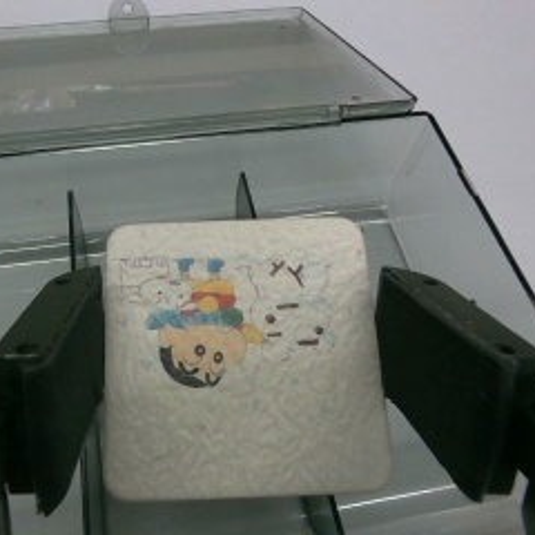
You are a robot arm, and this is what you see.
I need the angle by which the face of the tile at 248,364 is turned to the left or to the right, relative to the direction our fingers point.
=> 0°.
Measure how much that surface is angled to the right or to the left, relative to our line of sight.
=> 5° right.
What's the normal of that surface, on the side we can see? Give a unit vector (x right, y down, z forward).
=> [0.13, -0.24, -0.96]
